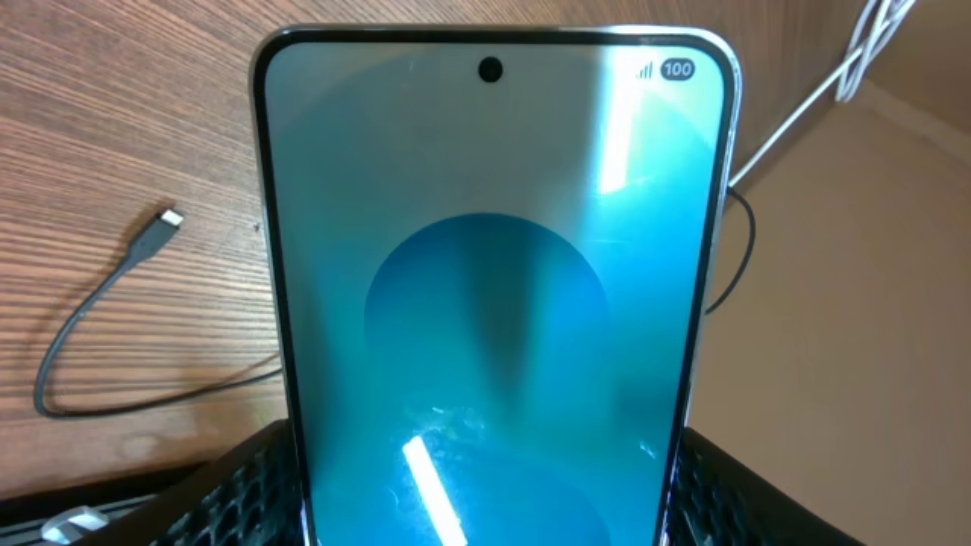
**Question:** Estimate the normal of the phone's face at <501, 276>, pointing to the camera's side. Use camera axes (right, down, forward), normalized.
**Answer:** (-0.05, 0.31, -0.95)

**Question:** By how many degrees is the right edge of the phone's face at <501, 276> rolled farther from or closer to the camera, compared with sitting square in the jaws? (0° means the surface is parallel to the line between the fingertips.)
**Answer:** Closer by 3°

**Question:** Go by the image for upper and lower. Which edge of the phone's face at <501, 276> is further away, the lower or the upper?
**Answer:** Lower

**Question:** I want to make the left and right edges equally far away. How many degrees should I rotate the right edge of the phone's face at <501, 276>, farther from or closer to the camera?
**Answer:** Turn it farther from the camera by 1°

